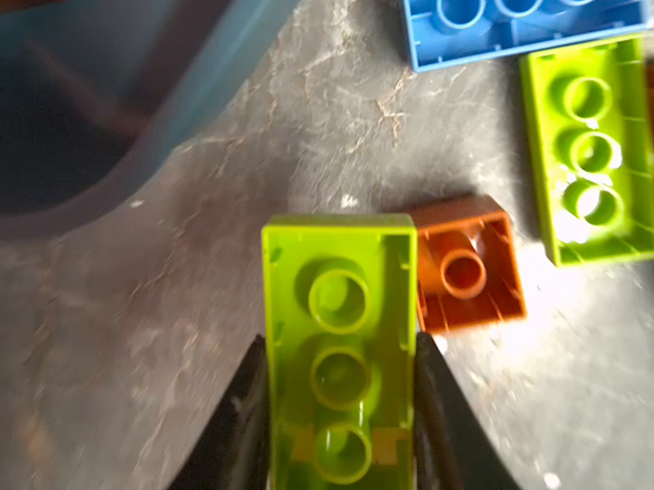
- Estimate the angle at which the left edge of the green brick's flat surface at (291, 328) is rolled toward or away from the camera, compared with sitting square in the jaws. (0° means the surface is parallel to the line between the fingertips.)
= away from the camera by 4°
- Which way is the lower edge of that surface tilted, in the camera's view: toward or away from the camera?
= away from the camera
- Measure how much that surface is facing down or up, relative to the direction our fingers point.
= up by 24°
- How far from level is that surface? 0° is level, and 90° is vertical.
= 5°
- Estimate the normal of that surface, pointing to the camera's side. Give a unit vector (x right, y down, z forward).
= x=-0.08, y=0.30, z=-0.95
